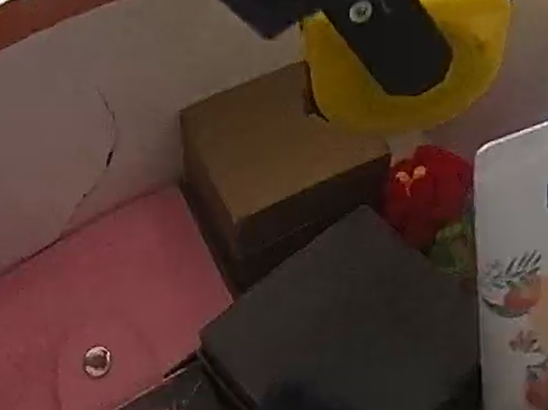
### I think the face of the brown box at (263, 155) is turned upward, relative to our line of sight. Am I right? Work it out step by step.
Normal (right, down, forward): x=-0.08, y=-0.65, z=-0.75
Result: Yep.

